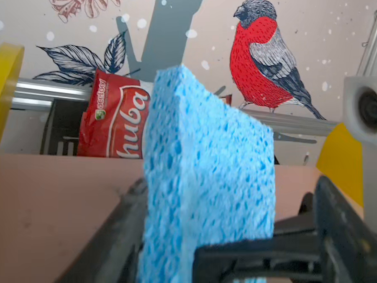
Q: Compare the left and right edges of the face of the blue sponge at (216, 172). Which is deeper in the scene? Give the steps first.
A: Normal (right, down, forward): (0.33, 0.03, -0.94)
Result: Right
